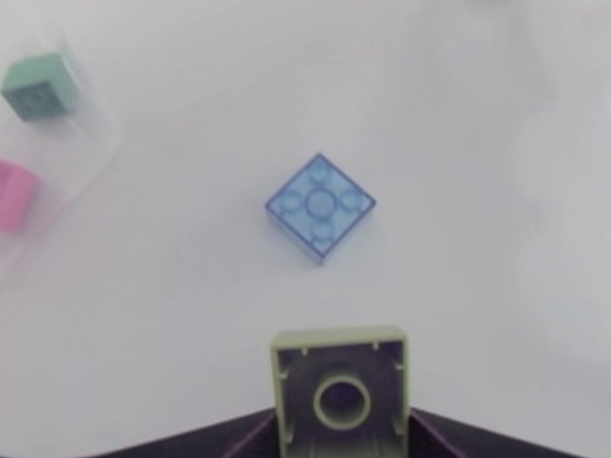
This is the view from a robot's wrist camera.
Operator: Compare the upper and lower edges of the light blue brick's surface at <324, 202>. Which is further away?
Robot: The upper edge
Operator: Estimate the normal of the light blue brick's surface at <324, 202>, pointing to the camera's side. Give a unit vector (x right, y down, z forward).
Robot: x=-0.03, y=-0.24, z=-0.97
